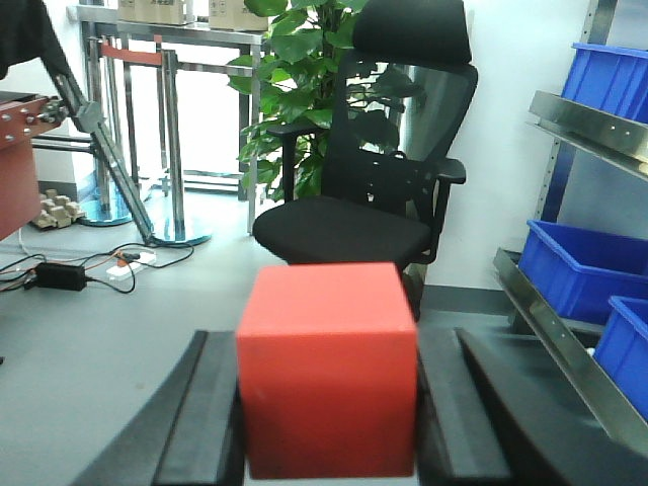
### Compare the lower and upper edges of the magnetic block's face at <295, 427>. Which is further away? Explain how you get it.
Normal (right, down, forward): [0.03, 0.38, -0.92]
Result: the lower edge

